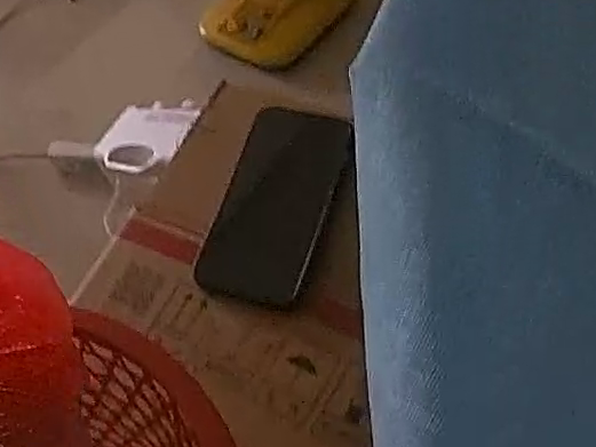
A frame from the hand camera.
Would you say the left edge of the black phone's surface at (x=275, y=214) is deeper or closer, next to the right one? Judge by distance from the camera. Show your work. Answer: Normal (right, down, forward): (-0.11, -0.52, -0.84)
Result: deeper
